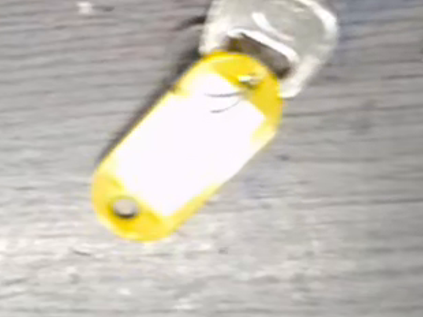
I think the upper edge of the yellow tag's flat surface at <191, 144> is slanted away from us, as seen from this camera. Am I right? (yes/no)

No

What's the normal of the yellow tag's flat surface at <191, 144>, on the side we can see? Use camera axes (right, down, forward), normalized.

x=-0.01, y=0.40, z=-0.92

